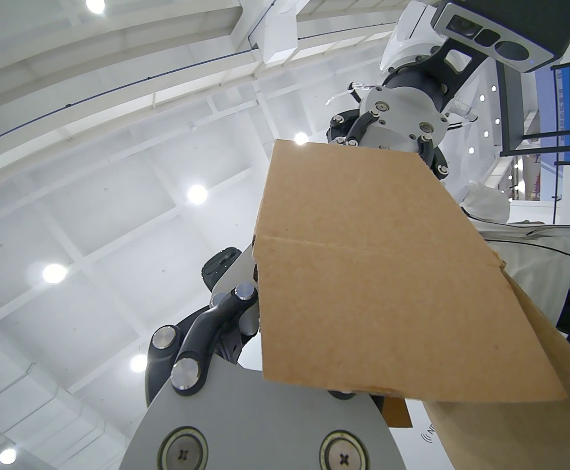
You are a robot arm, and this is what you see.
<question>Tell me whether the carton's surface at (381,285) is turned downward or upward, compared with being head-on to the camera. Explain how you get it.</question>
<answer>Normal (right, down, forward): (0.08, -0.67, -0.74)
Result: Upward</answer>
